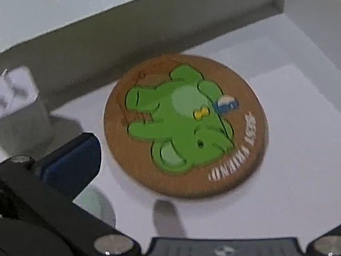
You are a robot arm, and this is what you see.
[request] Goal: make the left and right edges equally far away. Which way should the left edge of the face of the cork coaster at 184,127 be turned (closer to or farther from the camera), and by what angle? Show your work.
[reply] Normal (right, down, forward): (0.06, -0.45, -0.89)
Result: Turn it 6° farther from the camera
